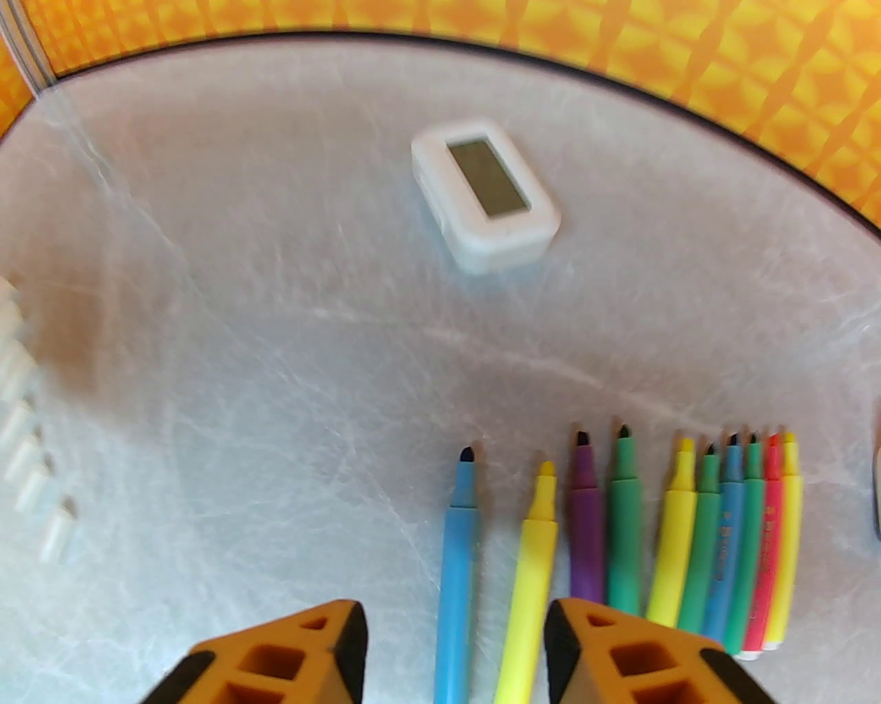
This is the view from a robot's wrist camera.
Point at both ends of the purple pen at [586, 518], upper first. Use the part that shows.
[580, 431] and [589, 604]
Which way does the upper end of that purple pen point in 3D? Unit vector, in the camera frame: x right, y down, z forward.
x=0.00, y=-0.91, z=0.42
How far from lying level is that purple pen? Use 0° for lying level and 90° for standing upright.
5°
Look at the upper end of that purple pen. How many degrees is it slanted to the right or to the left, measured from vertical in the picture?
left by 3°
